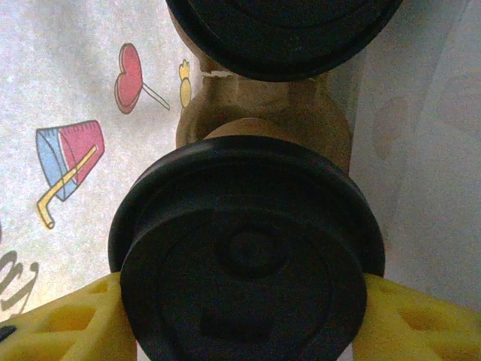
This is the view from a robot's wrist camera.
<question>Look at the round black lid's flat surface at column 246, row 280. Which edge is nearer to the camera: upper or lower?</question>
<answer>The upper edge.</answer>
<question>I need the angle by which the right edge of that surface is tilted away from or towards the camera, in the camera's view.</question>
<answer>1° towards the camera.</answer>
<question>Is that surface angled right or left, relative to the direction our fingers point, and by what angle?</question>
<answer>1° left.</answer>
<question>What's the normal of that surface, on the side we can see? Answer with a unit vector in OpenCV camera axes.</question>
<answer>x=-0.03, y=0.43, z=-0.90</answer>
